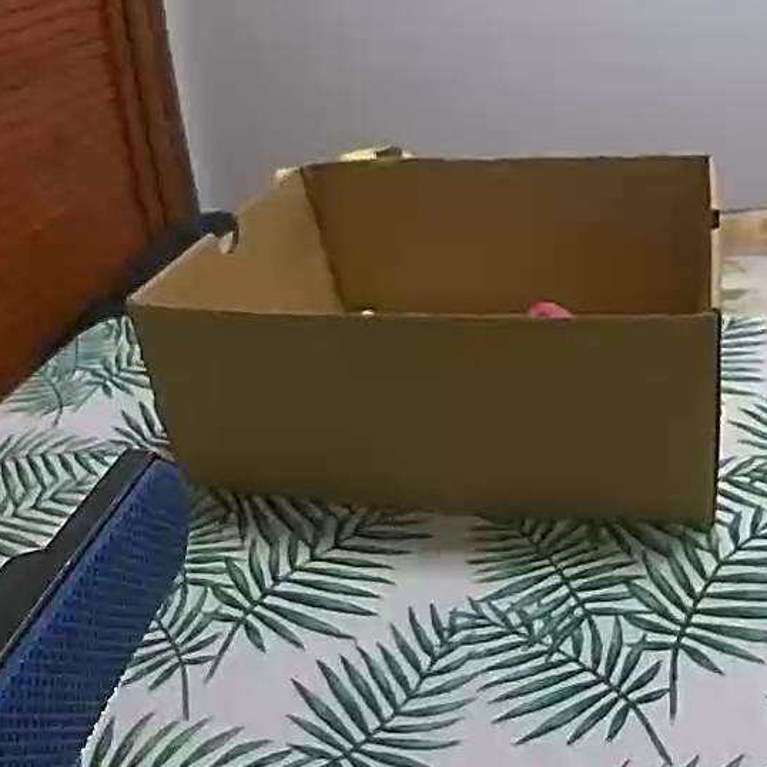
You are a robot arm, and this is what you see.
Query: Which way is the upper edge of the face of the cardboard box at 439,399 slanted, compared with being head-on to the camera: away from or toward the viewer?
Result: toward
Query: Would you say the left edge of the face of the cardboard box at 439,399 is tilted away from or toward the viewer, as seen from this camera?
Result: away
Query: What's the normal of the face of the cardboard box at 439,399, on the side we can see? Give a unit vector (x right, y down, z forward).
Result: (-0.31, 0.57, -0.76)
